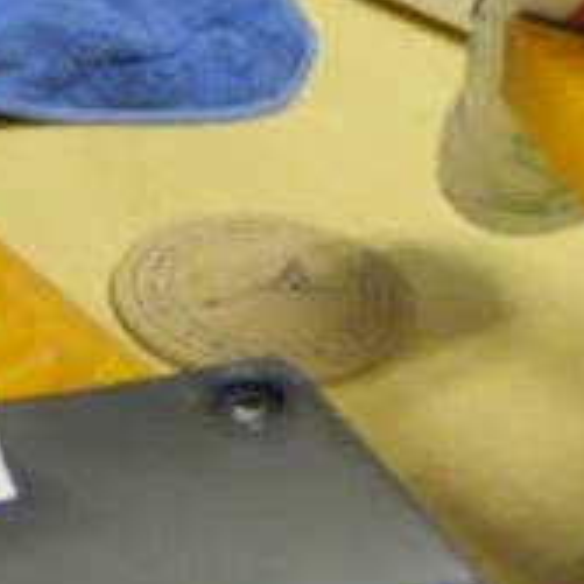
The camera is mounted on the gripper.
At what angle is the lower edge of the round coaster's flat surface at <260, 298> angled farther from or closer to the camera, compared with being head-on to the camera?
53 degrees closer to the camera

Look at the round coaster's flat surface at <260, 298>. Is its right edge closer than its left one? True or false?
false

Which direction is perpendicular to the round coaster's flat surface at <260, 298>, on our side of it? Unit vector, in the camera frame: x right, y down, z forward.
[0.28, -0.78, -0.56]

